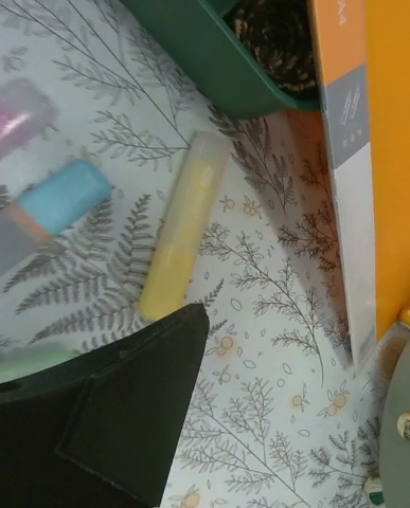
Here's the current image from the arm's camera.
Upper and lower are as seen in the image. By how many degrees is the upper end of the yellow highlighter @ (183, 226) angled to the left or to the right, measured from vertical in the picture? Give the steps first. Ends: upper (212, 132); lower (154, 321)
Result: 17° right
